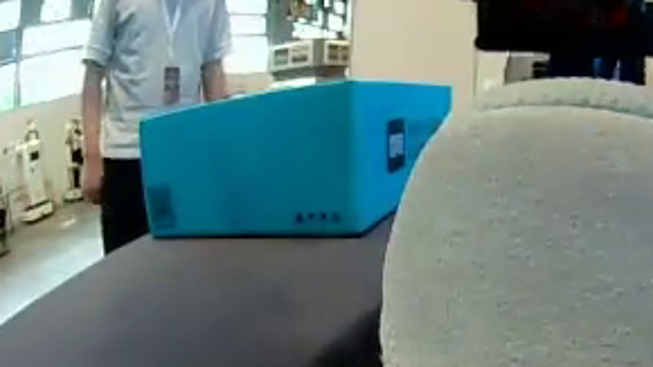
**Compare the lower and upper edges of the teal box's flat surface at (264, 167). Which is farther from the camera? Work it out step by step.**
Normal (right, down, forward): x=-0.45, y=0.22, z=-0.86
Result: lower

